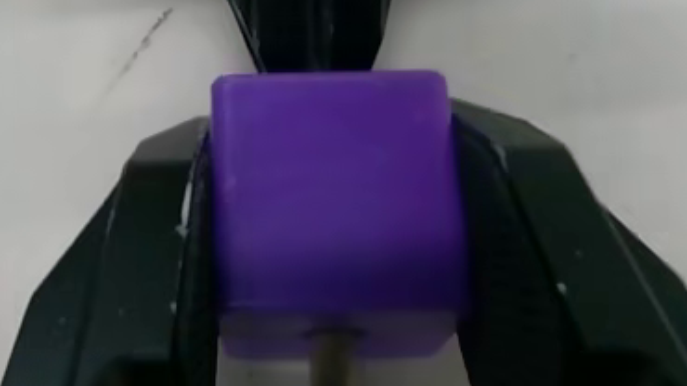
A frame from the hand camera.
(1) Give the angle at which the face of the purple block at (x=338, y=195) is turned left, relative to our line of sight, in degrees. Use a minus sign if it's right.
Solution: -6
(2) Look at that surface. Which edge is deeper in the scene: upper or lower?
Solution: upper
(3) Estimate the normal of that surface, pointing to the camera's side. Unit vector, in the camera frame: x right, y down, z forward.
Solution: [0.11, -0.29, -0.95]
